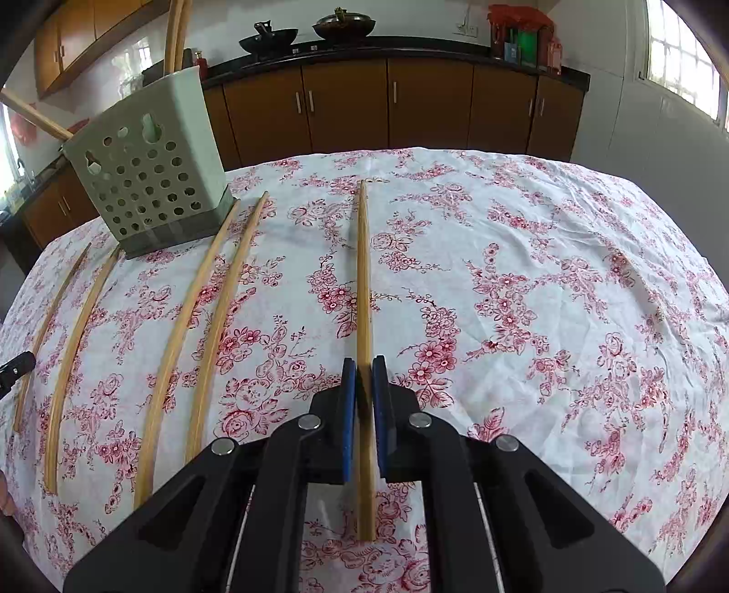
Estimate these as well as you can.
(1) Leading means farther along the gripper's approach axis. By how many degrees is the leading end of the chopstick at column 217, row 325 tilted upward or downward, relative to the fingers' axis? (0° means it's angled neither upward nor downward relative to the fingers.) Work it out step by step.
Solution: Ends: upper column 266, row 191; lower column 191, row 463
Axis, lower to upper (right, down, forward): (-0.05, -0.77, 0.64)
Fingers: (0.00, -0.26, 0.97)
Result: 36° up
